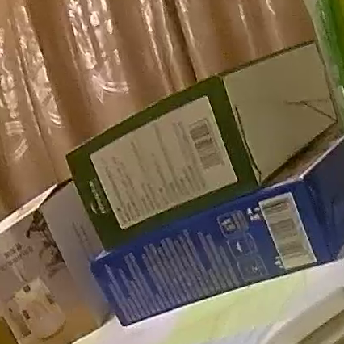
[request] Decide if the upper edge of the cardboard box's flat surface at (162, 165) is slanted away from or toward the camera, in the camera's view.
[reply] Toward.
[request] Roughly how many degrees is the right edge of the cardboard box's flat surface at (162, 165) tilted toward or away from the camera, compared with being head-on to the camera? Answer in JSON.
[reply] {"direction": "toward", "degrees": 30}
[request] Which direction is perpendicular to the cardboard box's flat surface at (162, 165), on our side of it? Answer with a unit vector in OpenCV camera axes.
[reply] (-0.46, 0.32, -0.83)
